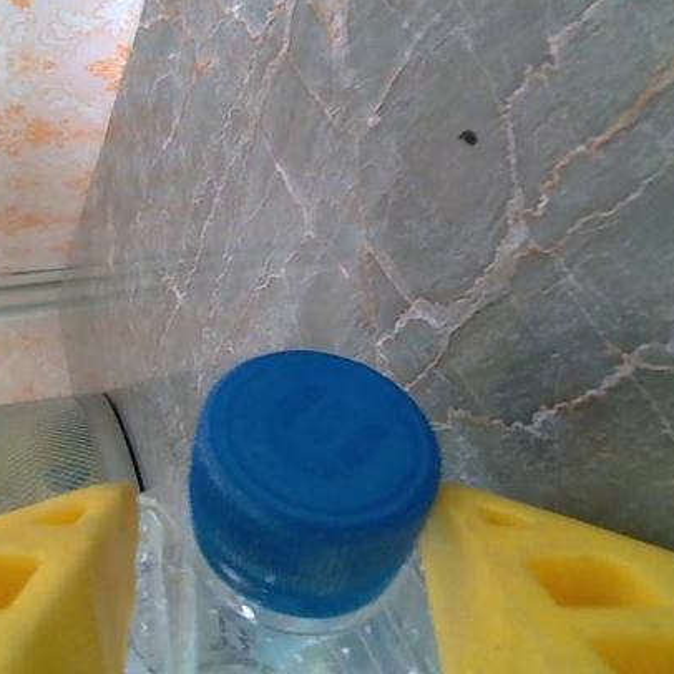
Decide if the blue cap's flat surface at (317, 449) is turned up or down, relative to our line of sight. Up.
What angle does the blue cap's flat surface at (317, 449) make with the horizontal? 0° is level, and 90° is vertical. 84 degrees.
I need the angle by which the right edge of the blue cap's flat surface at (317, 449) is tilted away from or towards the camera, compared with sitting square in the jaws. Away from the camera by 6 degrees.
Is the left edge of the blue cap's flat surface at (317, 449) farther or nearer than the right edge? Nearer.
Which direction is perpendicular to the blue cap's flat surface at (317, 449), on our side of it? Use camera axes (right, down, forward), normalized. x=0.16, y=-0.69, z=-0.71
